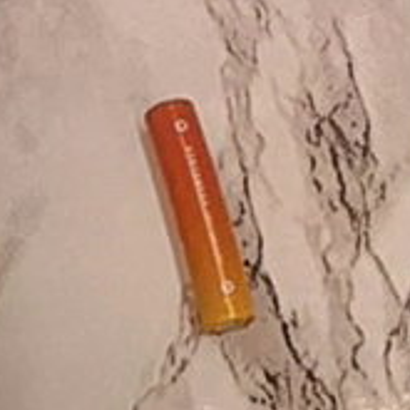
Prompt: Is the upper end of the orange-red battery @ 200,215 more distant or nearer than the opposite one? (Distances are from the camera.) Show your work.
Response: Ends: upper 163,102; lower 231,329
Axis, lower to upper (right, down, forward): (-0.28, -0.92, 0.26)
Result: more distant

